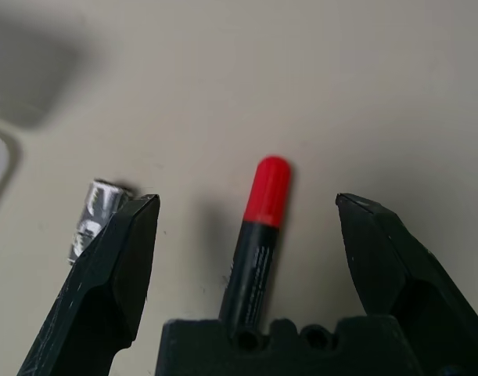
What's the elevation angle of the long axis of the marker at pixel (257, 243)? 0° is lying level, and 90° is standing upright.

2°

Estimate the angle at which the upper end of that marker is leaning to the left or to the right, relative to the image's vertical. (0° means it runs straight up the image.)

12° right

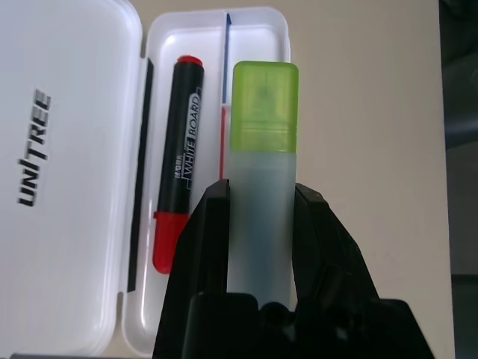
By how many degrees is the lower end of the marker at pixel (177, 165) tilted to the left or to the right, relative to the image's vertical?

7° left

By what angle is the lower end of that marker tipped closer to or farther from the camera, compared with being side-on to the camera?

13° closer

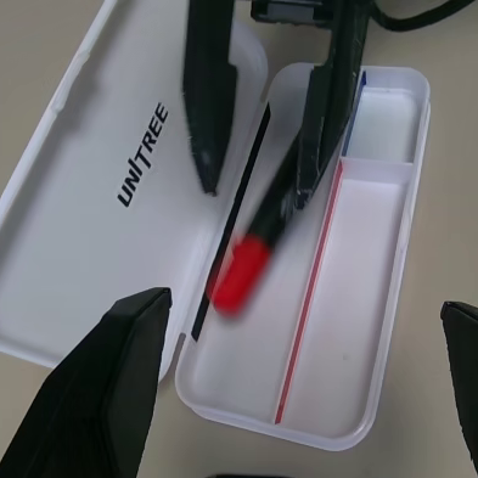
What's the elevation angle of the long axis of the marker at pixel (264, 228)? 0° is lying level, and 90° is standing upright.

0°

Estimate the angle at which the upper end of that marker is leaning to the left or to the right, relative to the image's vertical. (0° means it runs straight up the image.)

25° right

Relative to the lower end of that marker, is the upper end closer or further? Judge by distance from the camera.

Further

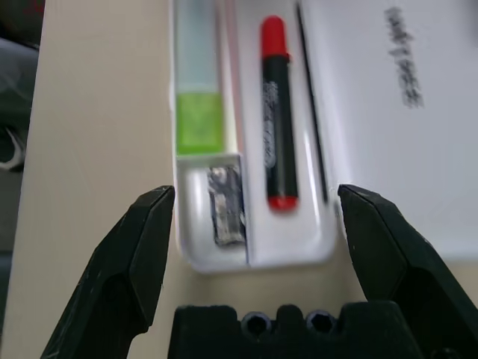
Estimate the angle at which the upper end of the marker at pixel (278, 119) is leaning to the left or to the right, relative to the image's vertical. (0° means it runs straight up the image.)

3° left

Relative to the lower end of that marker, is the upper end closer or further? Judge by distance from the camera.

Further

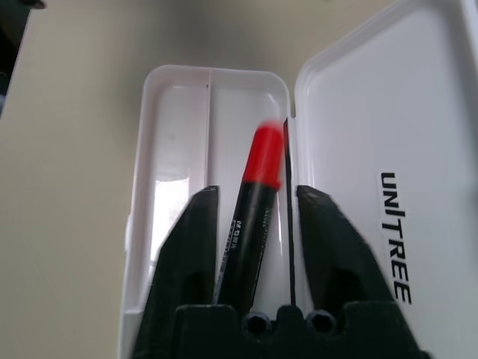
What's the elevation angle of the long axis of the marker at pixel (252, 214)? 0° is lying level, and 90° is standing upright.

8°

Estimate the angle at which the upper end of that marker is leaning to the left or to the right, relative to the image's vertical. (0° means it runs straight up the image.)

13° right

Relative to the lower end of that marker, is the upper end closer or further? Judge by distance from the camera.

Further

